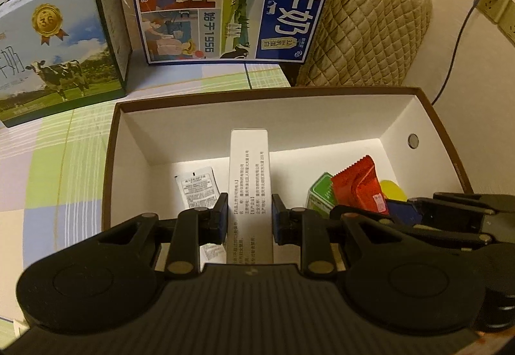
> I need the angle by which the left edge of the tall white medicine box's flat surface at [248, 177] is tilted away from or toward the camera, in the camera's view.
1° toward
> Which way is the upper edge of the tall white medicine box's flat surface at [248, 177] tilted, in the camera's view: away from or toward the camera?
away
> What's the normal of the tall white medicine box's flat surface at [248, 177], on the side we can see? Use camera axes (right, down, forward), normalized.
(0.05, -0.37, -0.93)
